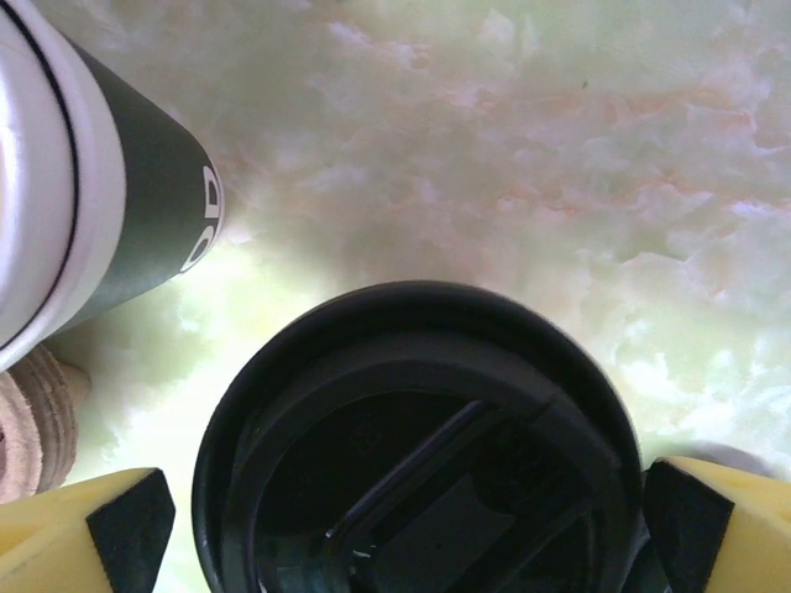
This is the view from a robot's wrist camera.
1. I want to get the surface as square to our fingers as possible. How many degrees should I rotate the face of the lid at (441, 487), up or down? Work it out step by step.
Normal (right, down, forward): x=-0.05, y=0.18, z=-0.98
Fingers: x=0.01, y=-0.42, z=0.91
Result: Turn it down by 14°
